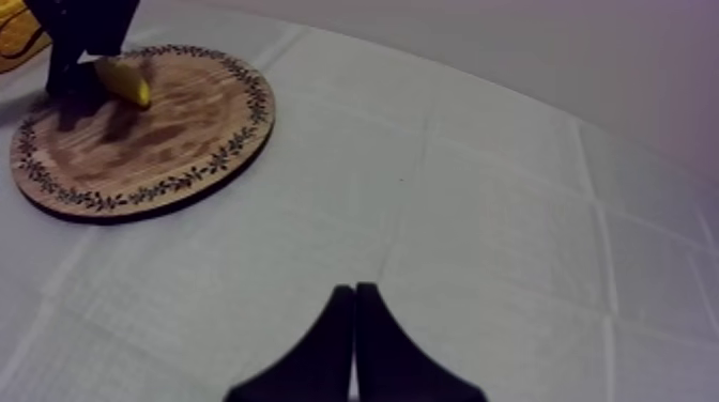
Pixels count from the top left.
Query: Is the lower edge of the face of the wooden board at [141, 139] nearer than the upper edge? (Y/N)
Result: Y
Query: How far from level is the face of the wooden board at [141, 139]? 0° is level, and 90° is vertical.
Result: 2 degrees
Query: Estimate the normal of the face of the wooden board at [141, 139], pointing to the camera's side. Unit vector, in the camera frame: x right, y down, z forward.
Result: [0.17, -0.69, -0.70]
